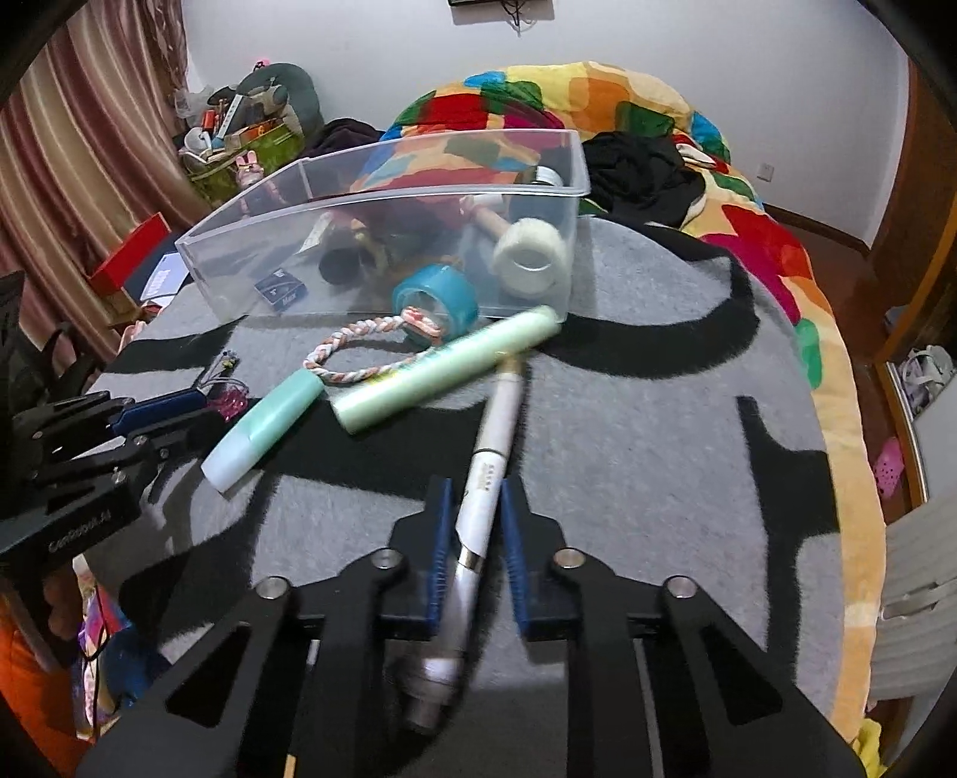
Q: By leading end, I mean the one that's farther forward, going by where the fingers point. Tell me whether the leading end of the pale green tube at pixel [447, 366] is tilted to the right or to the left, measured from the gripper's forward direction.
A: Right.
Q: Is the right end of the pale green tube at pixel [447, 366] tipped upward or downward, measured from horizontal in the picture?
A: Up.
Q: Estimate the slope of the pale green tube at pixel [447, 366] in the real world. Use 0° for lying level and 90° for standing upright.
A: 1°.
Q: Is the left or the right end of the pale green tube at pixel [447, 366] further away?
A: Right.
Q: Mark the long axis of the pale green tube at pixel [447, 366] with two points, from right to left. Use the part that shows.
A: [556, 314] and [338, 422]
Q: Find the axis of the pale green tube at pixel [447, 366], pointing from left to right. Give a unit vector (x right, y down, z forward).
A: (0.85, -0.45, 0.27)
